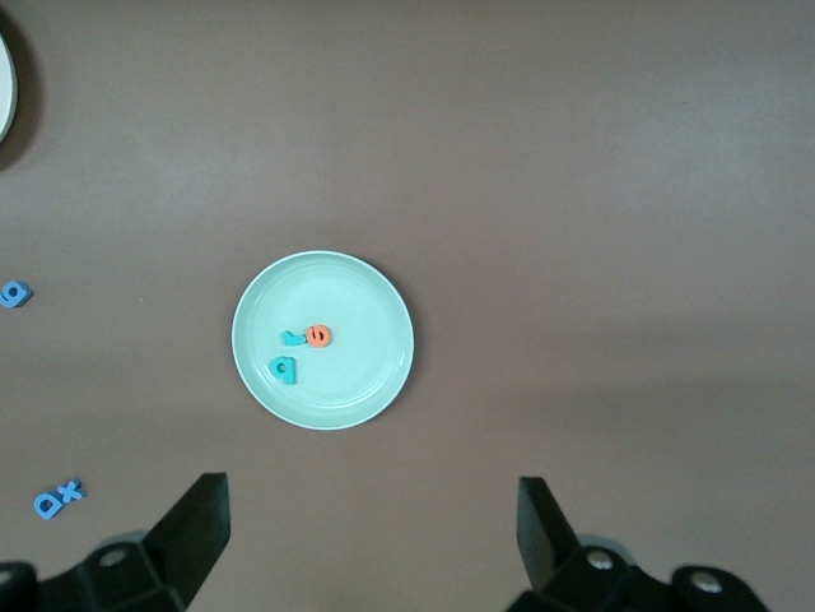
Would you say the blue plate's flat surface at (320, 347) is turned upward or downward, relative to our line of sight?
down

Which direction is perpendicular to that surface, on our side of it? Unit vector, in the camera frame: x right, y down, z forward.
[-0.02, 0.15, -0.99]

